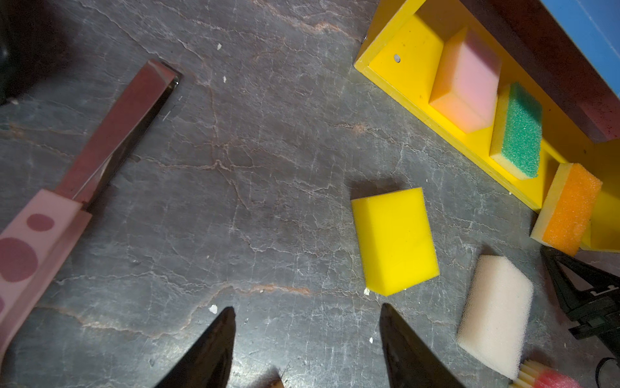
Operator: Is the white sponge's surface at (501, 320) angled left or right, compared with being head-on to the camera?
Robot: Right
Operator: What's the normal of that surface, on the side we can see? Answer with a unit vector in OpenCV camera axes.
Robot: x=0.33, y=-0.13, z=-0.93
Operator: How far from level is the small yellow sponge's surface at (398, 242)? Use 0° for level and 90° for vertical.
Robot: 0°
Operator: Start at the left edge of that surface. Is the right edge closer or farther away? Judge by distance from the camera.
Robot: Farther away
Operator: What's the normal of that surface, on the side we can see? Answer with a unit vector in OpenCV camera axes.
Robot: x=0.36, y=-0.13, z=-0.93
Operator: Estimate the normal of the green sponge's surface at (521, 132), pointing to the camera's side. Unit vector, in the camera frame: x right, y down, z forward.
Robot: x=0.34, y=-0.12, z=-0.93
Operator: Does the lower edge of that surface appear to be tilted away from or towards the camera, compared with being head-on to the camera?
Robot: Towards the camera
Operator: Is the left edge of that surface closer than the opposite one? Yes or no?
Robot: Yes
